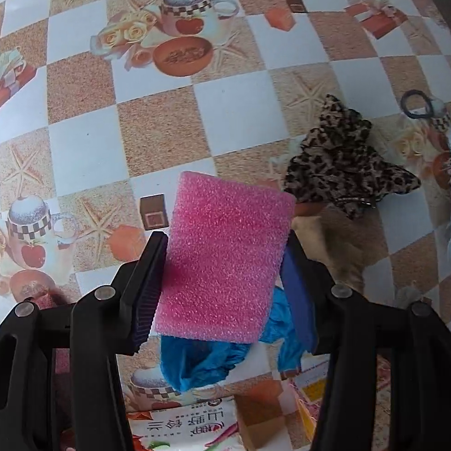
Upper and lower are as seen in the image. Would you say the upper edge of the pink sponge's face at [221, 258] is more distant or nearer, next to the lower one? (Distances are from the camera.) nearer
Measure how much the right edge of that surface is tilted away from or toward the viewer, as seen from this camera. away by 6°
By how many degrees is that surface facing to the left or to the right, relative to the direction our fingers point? right by 5°
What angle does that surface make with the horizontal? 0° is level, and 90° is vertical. 5°
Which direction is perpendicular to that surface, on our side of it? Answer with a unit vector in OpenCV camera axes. x=0.11, y=0.13, z=-0.99
